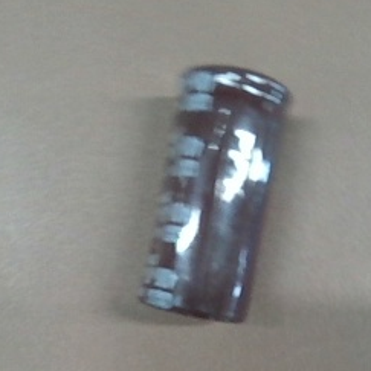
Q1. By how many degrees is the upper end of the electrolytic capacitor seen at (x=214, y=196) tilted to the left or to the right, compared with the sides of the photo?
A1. 9 degrees to the right

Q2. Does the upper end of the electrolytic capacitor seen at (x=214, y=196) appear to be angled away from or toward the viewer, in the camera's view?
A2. away from the viewer

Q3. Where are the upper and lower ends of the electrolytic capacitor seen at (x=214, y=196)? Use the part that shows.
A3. (x=234, y=67) and (x=194, y=316)

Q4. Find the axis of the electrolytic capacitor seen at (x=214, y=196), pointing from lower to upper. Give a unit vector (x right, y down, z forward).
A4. (0.16, -0.98, 0.15)

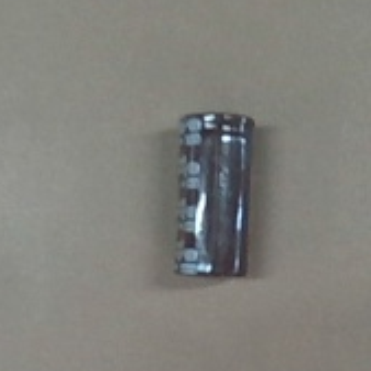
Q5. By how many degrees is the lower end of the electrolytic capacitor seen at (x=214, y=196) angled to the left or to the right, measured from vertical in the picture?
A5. 0 degrees

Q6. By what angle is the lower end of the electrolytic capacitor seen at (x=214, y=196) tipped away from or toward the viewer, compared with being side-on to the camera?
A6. 4 degrees toward the viewer

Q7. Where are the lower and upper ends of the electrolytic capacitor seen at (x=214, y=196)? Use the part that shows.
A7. (x=213, y=276) and (x=214, y=112)

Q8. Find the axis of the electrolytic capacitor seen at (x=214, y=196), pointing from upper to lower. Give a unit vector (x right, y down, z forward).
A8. (0.00, 1.00, -0.08)

